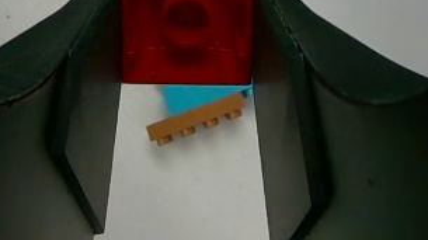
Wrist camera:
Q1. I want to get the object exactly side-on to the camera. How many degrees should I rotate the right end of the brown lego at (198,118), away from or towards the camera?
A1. Turn it towards the camera by 3 degrees

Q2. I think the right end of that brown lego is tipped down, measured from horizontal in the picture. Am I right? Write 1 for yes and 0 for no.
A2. 0

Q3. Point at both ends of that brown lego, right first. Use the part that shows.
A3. (245,101) and (149,136)

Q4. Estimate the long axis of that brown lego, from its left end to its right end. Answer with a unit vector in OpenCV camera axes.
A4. [0.94, -0.33, 0.07]

